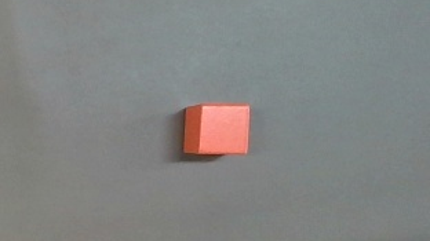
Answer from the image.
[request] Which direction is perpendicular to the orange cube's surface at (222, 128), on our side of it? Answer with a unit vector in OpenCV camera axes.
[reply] [0.36, -0.08, -0.93]
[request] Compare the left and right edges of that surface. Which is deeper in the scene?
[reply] The right edge
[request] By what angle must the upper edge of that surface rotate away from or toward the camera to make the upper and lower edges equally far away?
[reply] Turn it toward the camera by 4 deg
